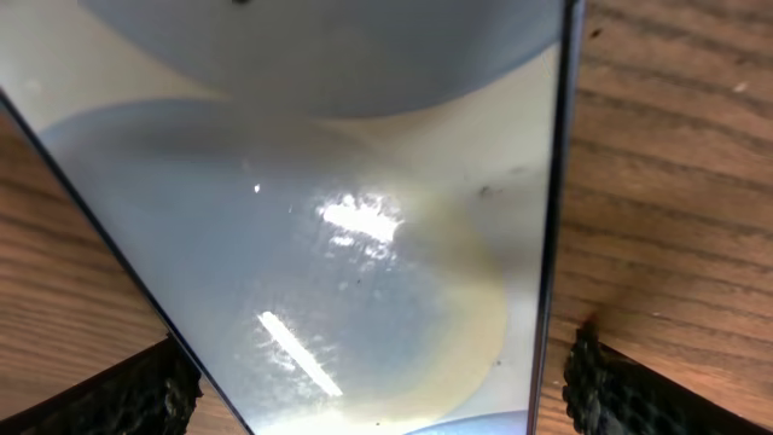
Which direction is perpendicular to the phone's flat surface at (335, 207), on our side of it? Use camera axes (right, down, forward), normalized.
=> x=-0.01, y=0.57, z=-0.82
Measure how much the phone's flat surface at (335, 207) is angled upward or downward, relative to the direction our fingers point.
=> 9 deg down.
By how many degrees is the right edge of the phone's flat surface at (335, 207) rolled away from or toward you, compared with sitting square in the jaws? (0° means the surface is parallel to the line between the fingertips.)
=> 0 deg.
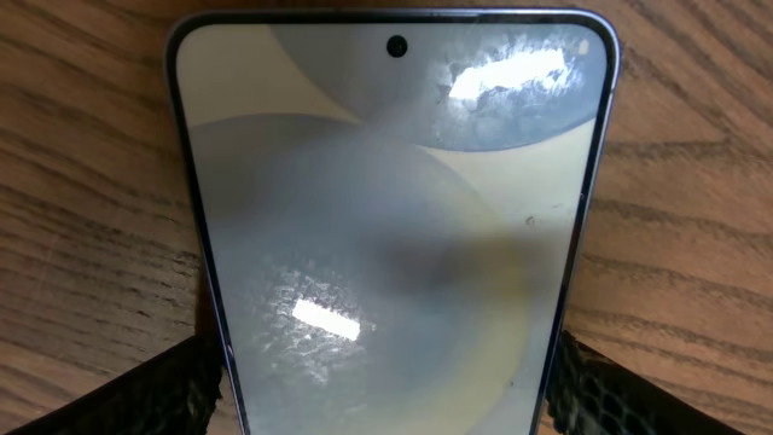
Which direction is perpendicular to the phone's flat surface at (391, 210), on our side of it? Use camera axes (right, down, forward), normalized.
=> x=0.01, y=0.39, z=-0.92
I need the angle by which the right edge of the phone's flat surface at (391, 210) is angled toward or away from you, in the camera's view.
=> 2 deg away.
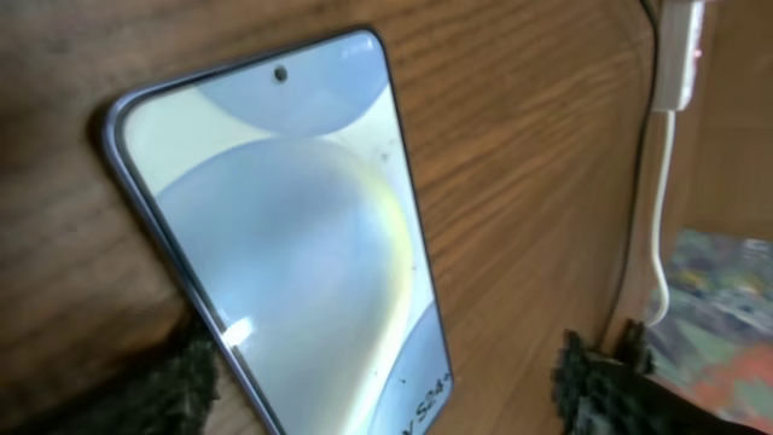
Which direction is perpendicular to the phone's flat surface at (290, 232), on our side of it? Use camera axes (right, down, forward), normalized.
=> x=0.72, y=0.20, z=-0.66
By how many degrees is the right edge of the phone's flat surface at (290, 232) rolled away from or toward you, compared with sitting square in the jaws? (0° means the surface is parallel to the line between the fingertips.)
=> 46 deg away.
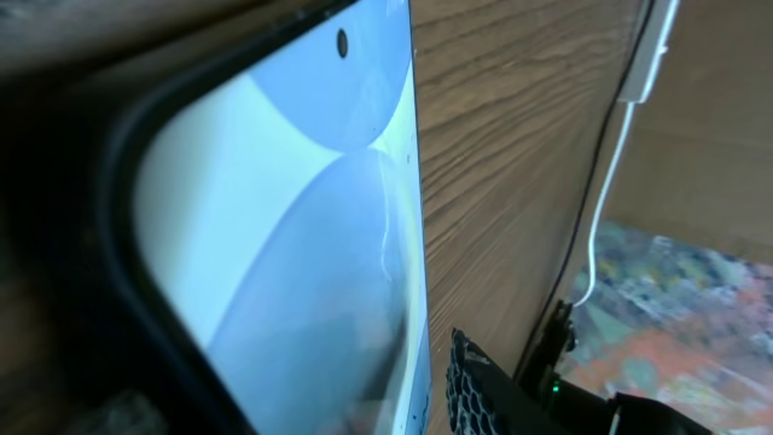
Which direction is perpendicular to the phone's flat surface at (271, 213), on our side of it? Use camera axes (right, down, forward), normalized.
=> x=0.83, y=0.22, z=-0.51
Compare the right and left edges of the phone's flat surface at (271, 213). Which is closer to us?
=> Left.
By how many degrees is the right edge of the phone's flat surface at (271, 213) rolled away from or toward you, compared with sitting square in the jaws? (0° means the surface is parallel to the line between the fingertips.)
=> 57 deg away.
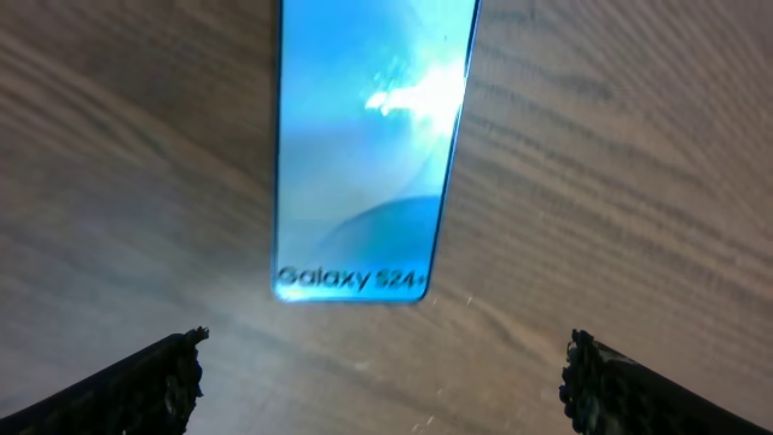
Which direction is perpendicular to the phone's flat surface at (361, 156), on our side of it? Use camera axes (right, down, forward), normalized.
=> x=0.13, y=0.37, z=-0.92
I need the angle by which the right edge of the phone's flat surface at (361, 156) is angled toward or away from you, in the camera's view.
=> 4 deg away.
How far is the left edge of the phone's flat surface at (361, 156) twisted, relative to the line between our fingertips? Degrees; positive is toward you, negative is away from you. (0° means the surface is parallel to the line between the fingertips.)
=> 8
